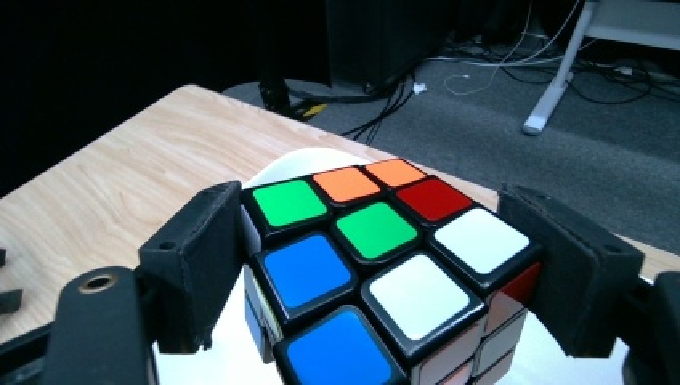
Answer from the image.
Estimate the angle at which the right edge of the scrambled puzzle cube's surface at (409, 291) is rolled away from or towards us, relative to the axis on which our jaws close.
Towards by 1°
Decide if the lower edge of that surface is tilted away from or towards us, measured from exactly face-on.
Towards
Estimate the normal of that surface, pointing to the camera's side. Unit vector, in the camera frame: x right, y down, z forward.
[0.00, -0.75, -0.66]
